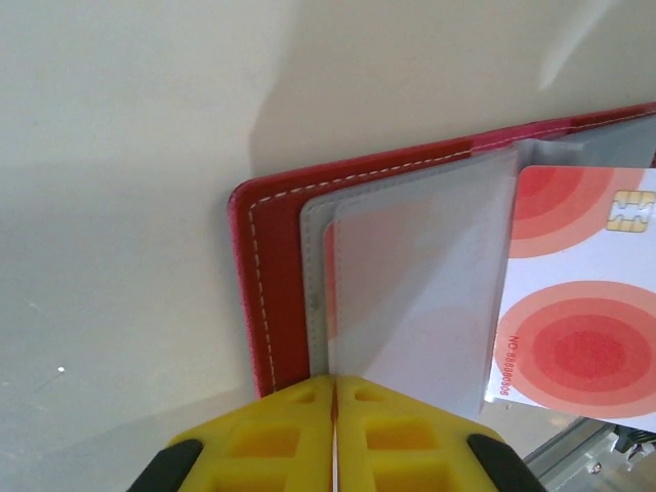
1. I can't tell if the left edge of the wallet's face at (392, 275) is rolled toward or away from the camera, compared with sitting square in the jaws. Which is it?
toward the camera
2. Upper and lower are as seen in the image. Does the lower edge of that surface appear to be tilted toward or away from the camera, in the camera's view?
away from the camera
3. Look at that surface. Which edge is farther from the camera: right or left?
the right edge
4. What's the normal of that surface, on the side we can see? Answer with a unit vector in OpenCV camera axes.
[0.52, 0.35, -0.78]
